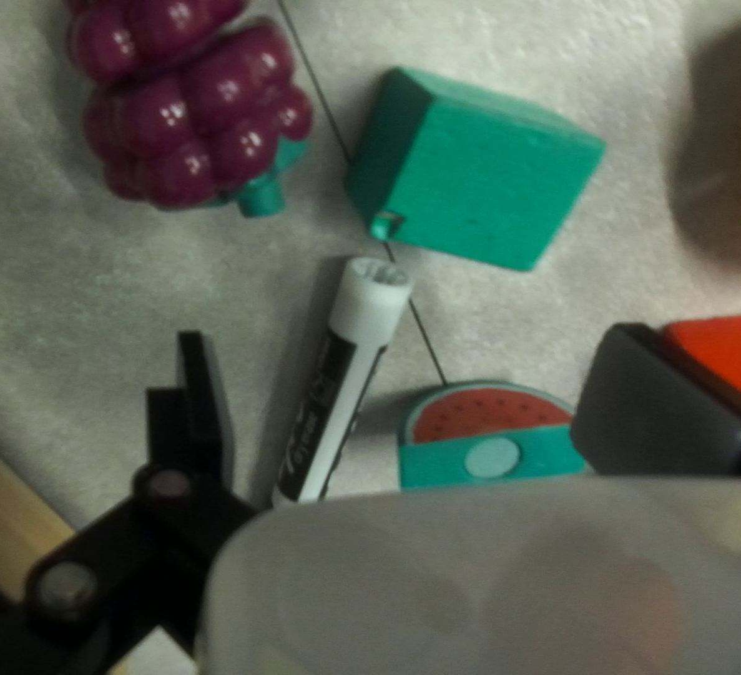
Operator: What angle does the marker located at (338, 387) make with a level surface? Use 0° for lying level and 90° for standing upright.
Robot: 1°
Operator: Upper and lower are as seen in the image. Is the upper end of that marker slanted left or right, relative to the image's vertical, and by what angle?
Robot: right by 21°
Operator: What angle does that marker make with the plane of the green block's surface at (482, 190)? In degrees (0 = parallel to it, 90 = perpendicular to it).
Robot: 2°
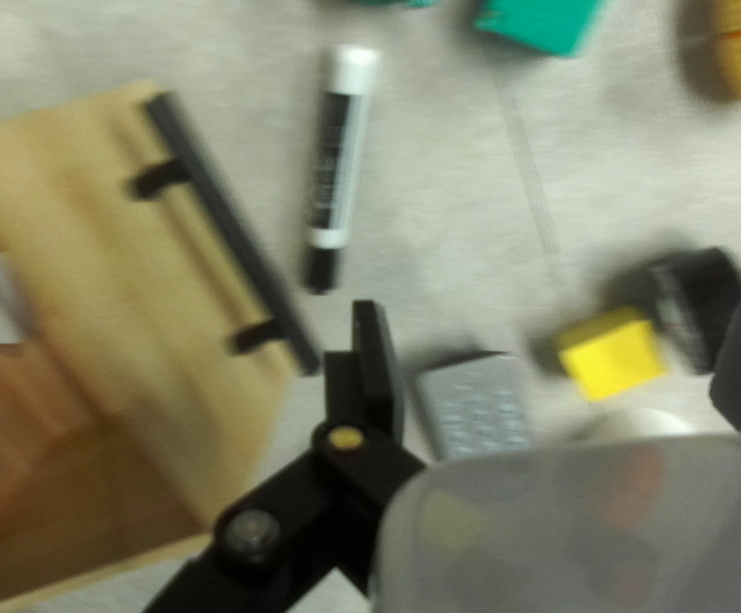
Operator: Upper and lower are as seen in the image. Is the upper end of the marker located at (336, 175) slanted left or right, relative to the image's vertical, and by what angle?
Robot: right by 8°
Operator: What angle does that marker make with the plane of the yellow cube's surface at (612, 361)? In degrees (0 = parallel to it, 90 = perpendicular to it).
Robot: 0°
